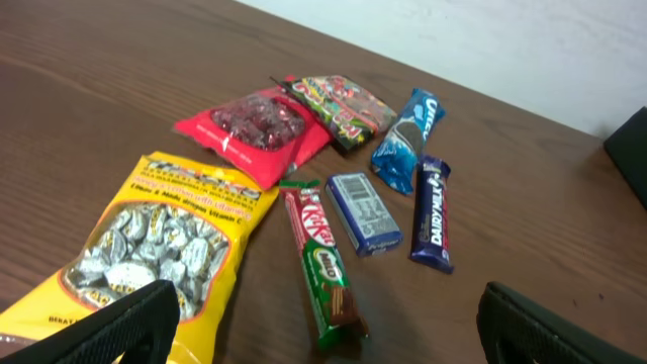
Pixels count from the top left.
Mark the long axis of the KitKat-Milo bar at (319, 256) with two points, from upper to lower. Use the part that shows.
(296, 177) and (345, 343)
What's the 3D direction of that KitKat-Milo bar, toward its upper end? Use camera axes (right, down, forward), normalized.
(-0.26, -0.73, 0.63)
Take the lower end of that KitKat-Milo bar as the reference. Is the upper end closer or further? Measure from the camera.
Further
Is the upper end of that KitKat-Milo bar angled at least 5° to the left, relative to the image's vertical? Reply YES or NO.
YES
